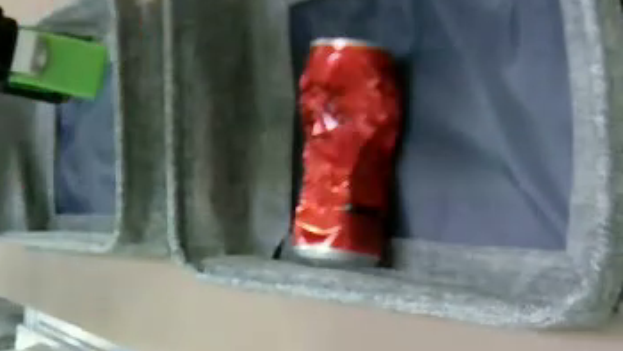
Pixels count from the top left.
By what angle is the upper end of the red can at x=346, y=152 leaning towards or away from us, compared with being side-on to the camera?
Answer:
away from us by 5 degrees
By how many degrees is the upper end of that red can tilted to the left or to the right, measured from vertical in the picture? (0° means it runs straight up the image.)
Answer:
to the right by 3 degrees
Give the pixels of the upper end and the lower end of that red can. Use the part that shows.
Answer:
x=349, y=39 and x=338, y=265
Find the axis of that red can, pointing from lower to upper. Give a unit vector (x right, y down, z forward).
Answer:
x=0.08, y=-1.00, z=0.04
